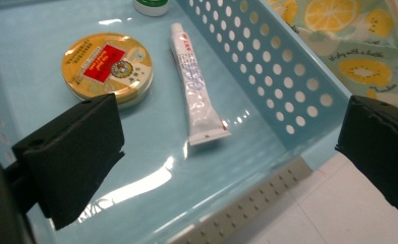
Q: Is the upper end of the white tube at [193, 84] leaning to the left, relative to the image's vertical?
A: yes
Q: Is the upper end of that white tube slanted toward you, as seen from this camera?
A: no
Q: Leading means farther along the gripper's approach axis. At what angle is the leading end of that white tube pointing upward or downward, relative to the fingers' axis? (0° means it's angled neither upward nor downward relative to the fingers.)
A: 52 degrees up
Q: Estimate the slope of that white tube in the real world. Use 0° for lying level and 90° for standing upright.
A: 3 degrees
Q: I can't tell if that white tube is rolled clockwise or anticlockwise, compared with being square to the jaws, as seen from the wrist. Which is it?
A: anticlockwise
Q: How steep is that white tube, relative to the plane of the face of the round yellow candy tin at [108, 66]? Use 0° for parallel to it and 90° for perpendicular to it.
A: 2 degrees
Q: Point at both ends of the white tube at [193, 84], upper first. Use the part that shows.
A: [175, 23] and [209, 140]
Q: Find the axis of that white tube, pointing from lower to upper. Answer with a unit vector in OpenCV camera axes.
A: x=-0.26, y=-0.90, z=0.35
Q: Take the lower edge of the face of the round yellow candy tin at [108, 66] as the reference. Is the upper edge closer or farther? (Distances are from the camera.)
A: farther
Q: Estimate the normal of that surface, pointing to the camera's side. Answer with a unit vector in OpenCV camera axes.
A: x=0.15, y=-0.42, z=-0.89
